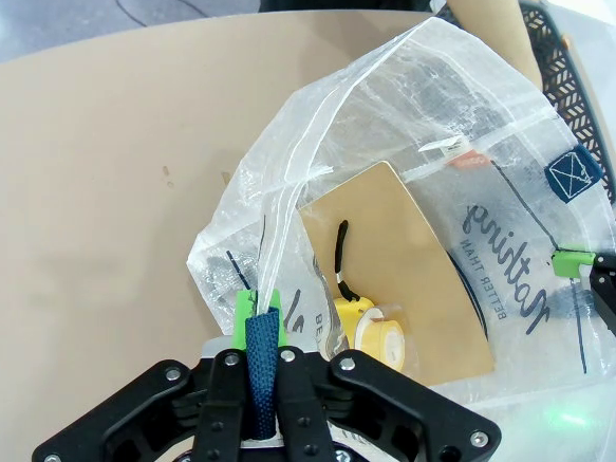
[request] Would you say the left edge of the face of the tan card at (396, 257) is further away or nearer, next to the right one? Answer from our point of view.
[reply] Further away
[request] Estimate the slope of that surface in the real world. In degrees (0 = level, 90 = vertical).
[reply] 55 deg
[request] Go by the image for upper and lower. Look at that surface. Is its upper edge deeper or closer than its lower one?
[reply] Closer
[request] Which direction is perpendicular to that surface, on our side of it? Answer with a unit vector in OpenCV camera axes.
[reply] (-0.38, 0.43, -0.82)
